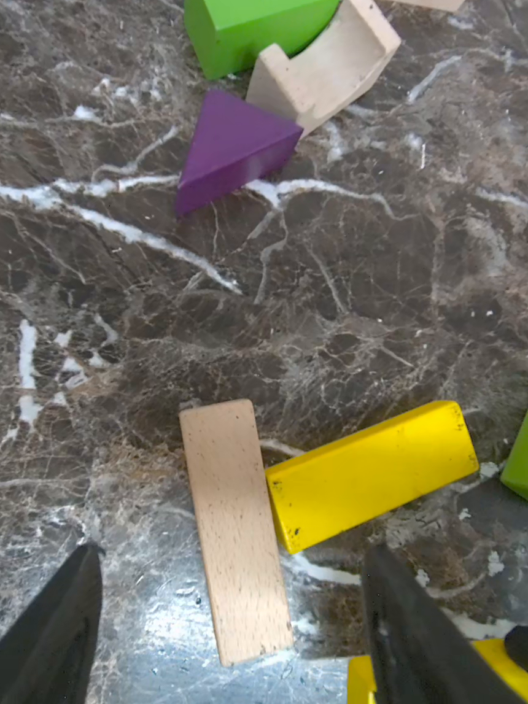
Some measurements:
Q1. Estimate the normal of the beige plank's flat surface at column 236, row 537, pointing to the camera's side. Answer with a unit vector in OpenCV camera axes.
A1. x=0.23, y=-0.08, z=-0.97

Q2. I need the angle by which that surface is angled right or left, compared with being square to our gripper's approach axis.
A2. right by 10°

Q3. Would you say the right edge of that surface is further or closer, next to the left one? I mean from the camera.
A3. further

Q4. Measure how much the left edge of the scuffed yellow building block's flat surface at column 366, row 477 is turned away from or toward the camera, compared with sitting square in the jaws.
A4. toward the camera by 9°

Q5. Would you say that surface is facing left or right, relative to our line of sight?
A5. right

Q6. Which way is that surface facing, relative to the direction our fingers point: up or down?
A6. up

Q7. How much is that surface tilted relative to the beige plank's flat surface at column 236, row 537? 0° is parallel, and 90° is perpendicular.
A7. 1°

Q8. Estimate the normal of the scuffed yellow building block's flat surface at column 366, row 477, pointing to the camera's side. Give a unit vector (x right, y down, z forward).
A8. x=0.23, y=-0.09, z=-0.97

